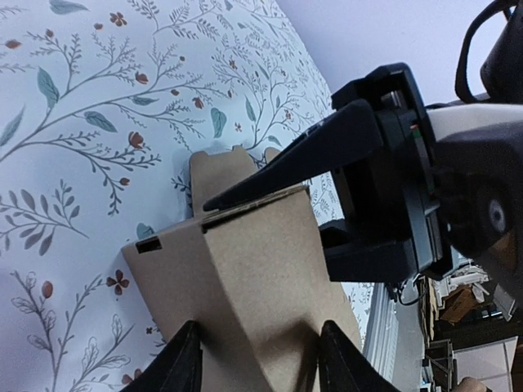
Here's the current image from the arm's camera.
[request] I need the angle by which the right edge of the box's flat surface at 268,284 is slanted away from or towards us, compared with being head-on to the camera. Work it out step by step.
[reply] Normal (right, down, forward): (0.72, -0.25, -0.65)
Result: 47° away
